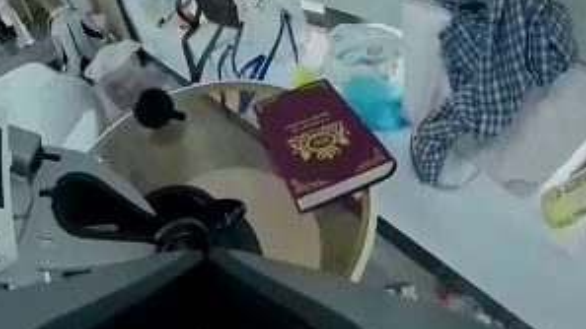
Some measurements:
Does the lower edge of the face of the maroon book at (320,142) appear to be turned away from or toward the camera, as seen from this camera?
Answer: toward
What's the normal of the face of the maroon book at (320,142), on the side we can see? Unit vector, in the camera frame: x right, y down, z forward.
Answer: (-0.10, -0.59, -0.80)
